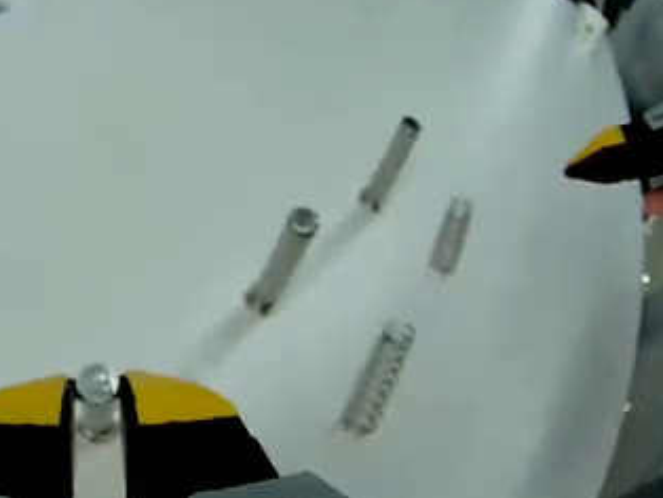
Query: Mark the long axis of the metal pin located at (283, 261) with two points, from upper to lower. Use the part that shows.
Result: (310, 209) and (254, 311)
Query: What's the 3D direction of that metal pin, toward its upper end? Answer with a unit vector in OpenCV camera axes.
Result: [0.38, -0.59, -0.72]
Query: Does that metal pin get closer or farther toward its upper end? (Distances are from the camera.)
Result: closer
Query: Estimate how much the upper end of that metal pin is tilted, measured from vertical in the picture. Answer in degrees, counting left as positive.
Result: -29
